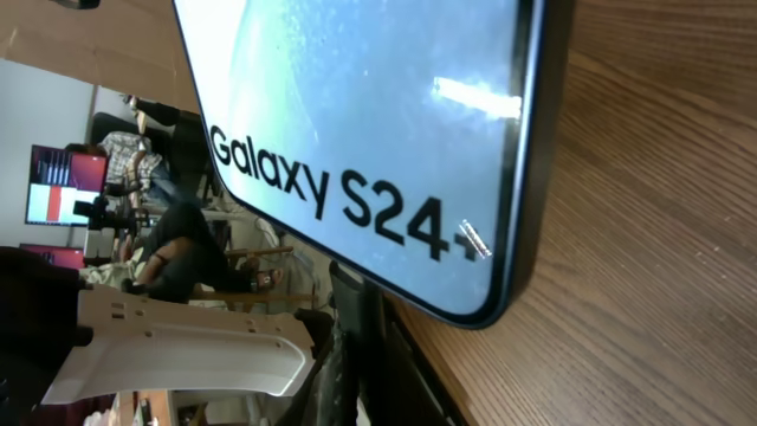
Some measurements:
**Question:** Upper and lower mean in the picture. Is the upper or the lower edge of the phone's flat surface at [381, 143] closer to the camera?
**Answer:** upper

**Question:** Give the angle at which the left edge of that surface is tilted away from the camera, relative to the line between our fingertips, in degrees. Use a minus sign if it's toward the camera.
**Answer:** 42

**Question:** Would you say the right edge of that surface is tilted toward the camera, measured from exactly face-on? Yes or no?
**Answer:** yes

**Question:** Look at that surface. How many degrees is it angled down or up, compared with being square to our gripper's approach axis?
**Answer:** up by 1 degree

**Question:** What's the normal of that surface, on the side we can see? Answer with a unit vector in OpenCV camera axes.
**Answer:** (-0.67, 0.29, -0.68)

